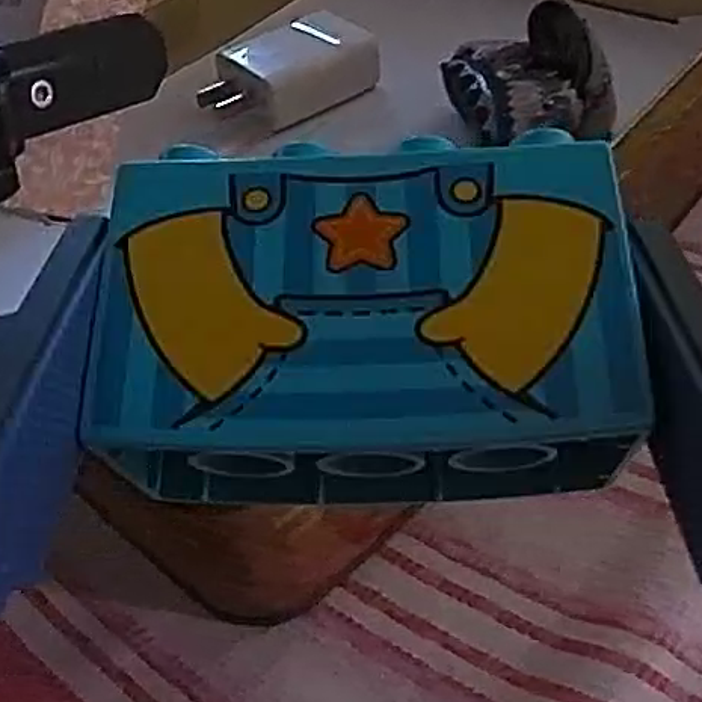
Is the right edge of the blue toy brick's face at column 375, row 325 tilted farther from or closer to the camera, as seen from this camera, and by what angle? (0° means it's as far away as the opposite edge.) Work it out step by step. Normal (right, down, forward): (-0.09, -0.30, -0.95)
Result: 4° closer
